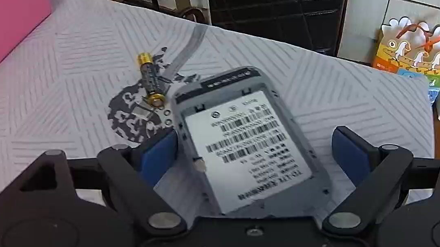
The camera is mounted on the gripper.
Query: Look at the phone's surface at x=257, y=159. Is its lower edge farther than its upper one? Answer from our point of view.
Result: No
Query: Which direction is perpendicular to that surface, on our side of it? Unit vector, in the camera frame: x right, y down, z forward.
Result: x=-0.15, y=-0.57, z=-0.81
